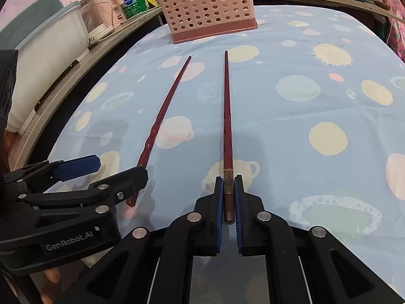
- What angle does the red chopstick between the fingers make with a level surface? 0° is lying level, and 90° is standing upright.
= 3 degrees
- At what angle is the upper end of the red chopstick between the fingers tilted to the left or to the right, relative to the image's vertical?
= 1 degree left
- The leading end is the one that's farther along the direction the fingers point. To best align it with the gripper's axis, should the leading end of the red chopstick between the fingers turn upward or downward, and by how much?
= turn it 36 degrees down
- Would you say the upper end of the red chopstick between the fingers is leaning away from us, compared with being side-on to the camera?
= yes
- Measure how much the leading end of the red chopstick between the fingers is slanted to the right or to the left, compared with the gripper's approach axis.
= 2 degrees left
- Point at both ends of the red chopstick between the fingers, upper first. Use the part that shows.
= [226, 51] and [229, 224]
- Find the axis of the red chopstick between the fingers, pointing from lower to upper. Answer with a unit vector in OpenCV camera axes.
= x=0.07, y=-0.82, z=0.57
